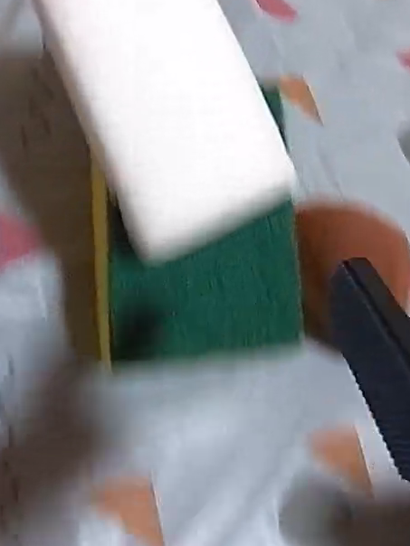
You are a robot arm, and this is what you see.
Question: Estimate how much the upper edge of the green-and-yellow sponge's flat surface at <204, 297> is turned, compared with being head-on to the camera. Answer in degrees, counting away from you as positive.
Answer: -4

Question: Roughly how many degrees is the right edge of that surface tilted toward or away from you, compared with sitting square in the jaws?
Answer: 13° away

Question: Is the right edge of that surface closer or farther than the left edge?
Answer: farther

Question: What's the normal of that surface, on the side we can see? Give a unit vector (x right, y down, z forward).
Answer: (0.33, 0.02, -0.94)

